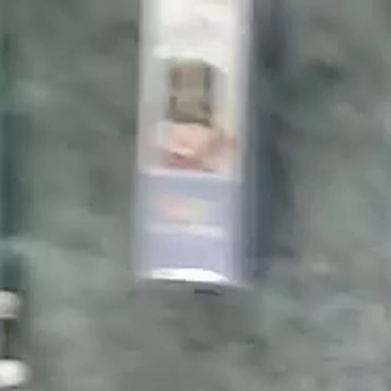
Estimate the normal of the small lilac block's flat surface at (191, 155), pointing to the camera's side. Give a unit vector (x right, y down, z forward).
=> [-0.32, -0.20, -0.92]
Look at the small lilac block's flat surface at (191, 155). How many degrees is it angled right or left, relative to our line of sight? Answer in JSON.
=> {"direction": "left", "degrees": 19}
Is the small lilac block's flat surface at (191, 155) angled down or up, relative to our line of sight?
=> Up.
